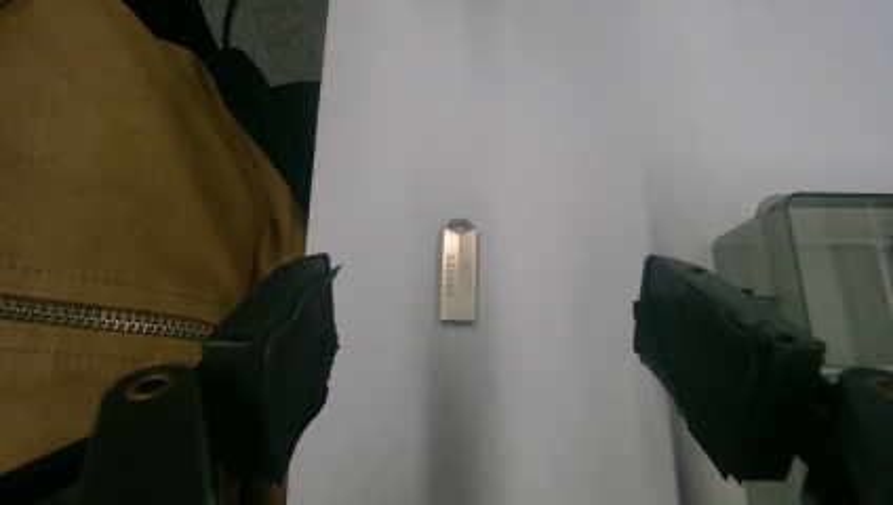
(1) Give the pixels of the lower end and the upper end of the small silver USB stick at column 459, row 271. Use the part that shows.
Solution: column 459, row 322 and column 460, row 219
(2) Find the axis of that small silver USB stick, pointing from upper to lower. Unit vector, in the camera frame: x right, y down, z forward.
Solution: (-0.02, 0.97, -0.26)
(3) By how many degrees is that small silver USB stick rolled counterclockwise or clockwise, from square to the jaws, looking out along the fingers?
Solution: 1 degree clockwise
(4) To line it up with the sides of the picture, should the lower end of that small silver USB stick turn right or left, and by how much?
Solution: turn it 1 degree right
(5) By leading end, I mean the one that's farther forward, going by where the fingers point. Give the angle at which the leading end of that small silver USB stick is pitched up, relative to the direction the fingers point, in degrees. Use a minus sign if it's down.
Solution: 58
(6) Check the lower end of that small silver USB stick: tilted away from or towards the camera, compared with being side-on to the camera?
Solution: towards the camera
